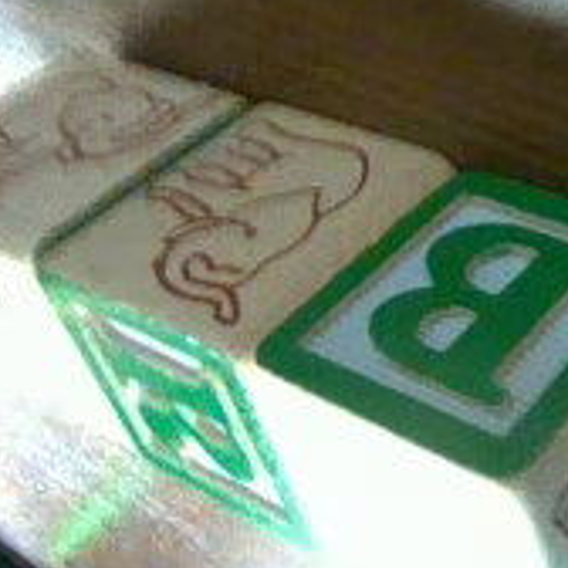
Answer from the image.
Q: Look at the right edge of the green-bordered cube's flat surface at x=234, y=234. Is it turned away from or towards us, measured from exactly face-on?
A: towards us
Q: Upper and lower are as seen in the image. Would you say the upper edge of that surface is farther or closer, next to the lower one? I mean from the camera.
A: farther
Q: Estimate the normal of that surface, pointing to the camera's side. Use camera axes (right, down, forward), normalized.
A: (-0.30, -0.72, -0.63)
